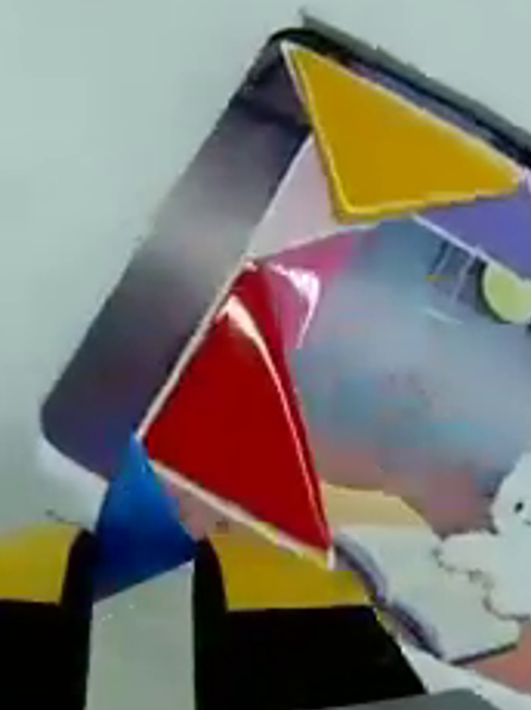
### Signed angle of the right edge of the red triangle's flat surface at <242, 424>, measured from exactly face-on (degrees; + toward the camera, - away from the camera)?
-2

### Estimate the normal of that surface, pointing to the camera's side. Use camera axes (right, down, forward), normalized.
(0.07, -0.11, -0.99)

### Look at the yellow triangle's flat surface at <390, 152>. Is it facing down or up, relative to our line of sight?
up

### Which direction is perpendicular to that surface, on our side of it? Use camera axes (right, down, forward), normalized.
(0.07, -0.10, -0.99)

